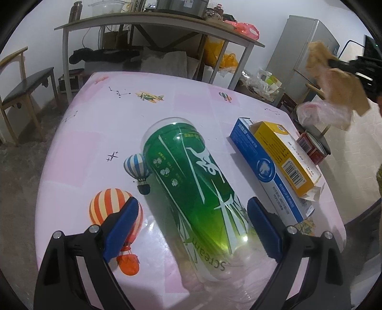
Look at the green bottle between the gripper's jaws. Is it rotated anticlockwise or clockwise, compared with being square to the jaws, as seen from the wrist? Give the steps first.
Ends: upper 165,118; lower 236,281
Axis, lower to upper (right, down, forward): [-0.38, -0.82, 0.44]
Fingers: [-0.01, -0.23, 0.97]
Result: anticlockwise
